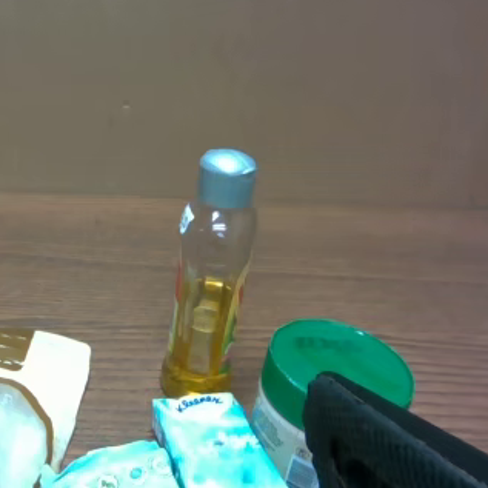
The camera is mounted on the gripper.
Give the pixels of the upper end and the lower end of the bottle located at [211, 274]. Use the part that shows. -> [228, 150] and [194, 402]
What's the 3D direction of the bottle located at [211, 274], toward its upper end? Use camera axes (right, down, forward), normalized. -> x=0.14, y=-0.93, z=-0.33
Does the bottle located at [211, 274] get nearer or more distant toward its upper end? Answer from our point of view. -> nearer
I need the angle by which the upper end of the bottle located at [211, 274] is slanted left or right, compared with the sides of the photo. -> 8 degrees right
